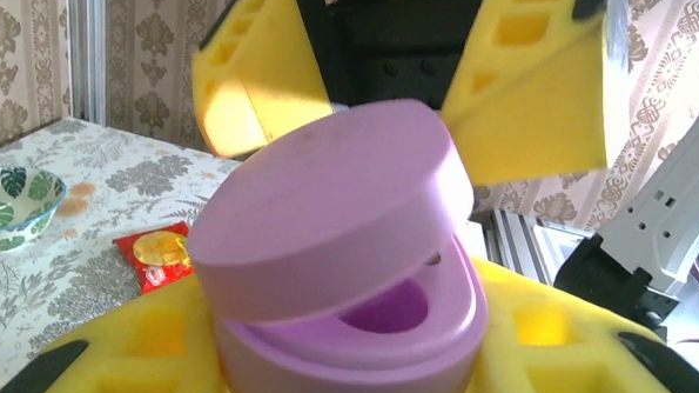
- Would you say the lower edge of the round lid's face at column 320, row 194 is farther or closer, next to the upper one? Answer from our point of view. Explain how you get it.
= Normal (right, down, forward): [-0.33, -0.82, -0.47]
Result: Closer.
